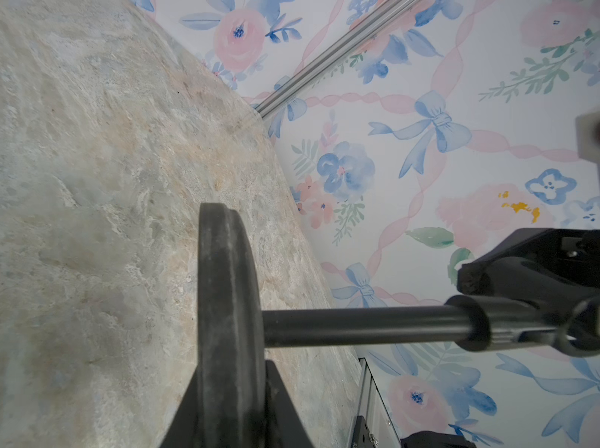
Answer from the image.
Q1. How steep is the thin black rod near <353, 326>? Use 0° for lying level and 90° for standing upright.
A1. 48 degrees

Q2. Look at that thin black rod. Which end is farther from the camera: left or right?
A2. The right end

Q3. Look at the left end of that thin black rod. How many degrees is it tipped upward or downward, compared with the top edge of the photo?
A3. Downward by 1 degree

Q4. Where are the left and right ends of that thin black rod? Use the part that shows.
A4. <263, 328> and <472, 324>

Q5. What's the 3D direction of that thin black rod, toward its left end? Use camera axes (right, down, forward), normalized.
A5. (-0.95, -0.01, -0.30)

